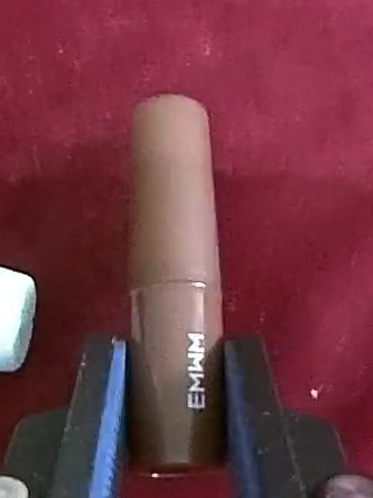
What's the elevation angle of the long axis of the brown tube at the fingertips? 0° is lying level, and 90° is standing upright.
3 degrees
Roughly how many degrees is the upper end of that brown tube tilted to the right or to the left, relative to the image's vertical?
left by 1 degree
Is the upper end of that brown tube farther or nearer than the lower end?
farther
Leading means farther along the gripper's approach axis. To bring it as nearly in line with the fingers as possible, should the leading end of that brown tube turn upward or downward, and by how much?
turn it down by 43 degrees
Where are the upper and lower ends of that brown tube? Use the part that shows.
(171, 96) and (179, 470)
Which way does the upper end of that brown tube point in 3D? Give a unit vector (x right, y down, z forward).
x=-0.03, y=-0.90, z=0.44
